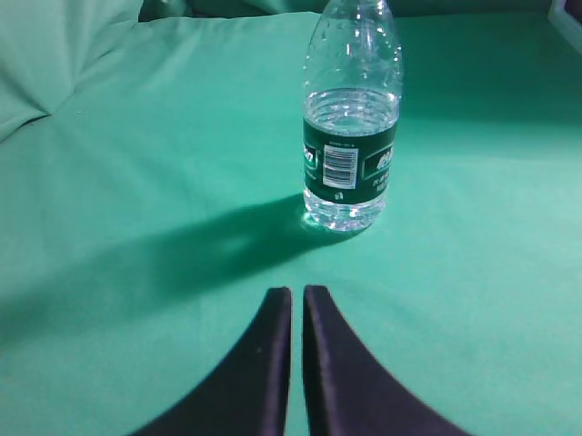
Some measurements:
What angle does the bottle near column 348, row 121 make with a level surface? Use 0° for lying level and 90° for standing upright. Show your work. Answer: Ends: upper column 354, row 0; lower column 344, row 231
Axis, lower to upper (right, down, forward): (-0.03, -0.81, -0.58)
Up: (-0.03, -0.74, -0.67)
Result: 83 degrees.
